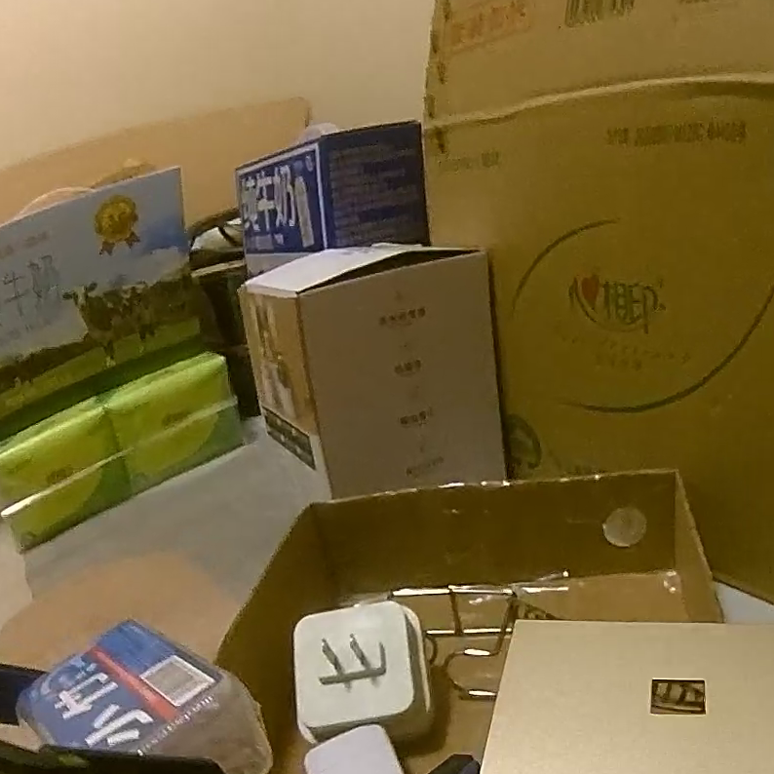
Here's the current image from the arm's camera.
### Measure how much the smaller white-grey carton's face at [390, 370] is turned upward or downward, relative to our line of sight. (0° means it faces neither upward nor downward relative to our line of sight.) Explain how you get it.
Normal (right, down, forward): (0.43, 0.17, -0.89)
Result: down by 10°

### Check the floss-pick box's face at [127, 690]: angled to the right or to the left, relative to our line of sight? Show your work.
Normal (right, down, forward): (-0.16, -0.96, -0.24)
Result: left

